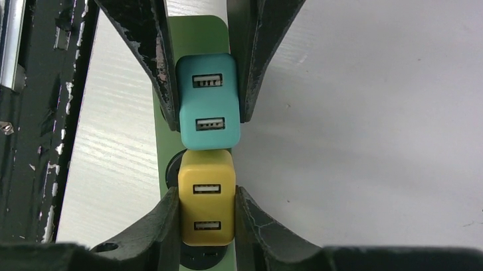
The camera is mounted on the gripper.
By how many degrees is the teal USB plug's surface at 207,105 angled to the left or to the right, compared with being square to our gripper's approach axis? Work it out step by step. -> Normal (right, down, forward): [0.13, 0.09, -0.99]
Fingers: [-0.07, -0.72, 0.69]
Result: 2° right
